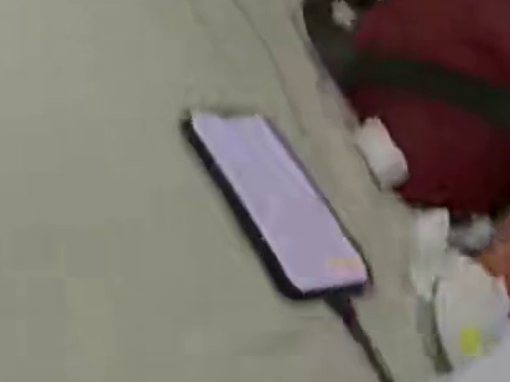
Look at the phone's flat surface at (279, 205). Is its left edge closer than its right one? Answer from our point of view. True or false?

true

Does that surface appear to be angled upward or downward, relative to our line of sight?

up

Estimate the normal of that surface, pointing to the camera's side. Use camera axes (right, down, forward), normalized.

[0.44, -0.74, -0.51]

